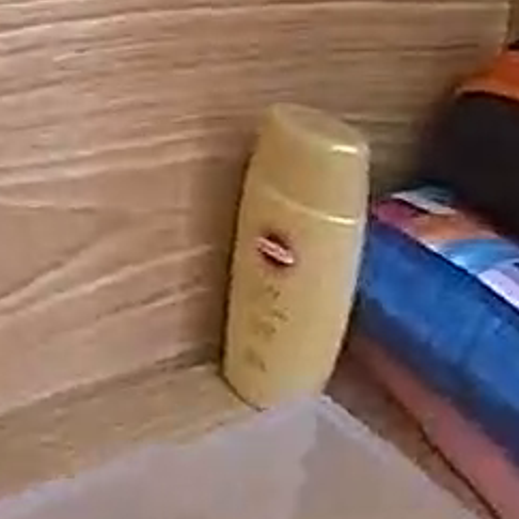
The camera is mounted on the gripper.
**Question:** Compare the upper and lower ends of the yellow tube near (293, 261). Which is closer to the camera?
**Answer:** the upper end

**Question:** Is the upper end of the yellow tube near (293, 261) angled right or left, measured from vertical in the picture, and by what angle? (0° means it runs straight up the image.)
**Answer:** right by 10°

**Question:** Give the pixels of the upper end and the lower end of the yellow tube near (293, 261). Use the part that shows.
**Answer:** (316, 110) and (266, 412)

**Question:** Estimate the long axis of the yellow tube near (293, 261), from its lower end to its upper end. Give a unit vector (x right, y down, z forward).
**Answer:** (0.17, -0.90, -0.40)

